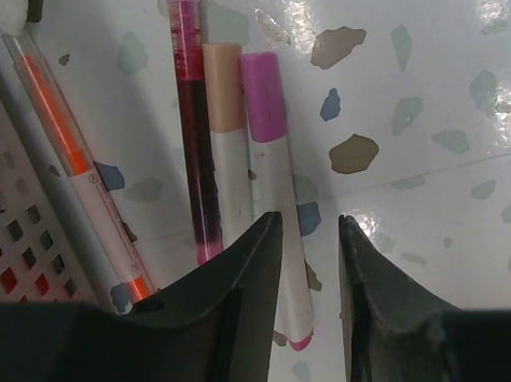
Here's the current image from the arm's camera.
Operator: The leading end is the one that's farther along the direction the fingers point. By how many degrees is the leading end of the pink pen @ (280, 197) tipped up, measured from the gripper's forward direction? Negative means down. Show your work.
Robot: Ends: upper (256, 53); lower (305, 349)
Axis, lower to upper (right, down, forward): [-0.17, -0.91, -0.37]
Fingers: [0.11, -0.80, 0.59]
Result: 60
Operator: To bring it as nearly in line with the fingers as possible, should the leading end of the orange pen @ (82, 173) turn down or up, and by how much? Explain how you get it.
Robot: Ends: upper (15, 33); lower (144, 298)
Axis, lower to upper (right, down, forward): [-0.34, -0.90, -0.28]
Fingers: [0.11, -0.80, 0.59]
Result: turn it 57° down
